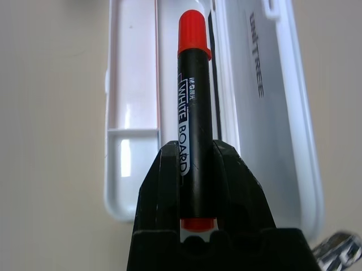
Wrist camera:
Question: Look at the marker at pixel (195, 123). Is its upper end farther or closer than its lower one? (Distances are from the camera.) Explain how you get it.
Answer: Ends: upper (192, 10); lower (197, 231)
Axis, lower to upper (right, down, forward): [-0.01, -0.96, 0.27]
Result: Farther.

